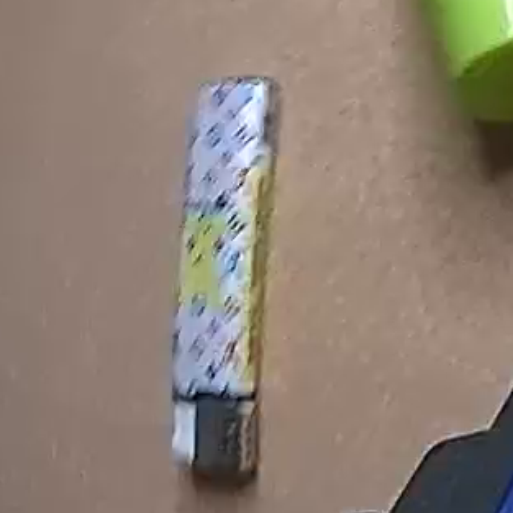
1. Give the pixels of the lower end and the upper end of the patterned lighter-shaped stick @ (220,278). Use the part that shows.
(217,484) and (240,74)
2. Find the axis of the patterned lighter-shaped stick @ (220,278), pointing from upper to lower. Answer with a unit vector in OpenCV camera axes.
x=-0.09, y=0.99, z=-0.05
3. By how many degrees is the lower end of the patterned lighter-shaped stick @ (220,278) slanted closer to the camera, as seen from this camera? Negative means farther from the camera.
2
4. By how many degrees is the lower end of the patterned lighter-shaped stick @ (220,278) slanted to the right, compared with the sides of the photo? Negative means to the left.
-3
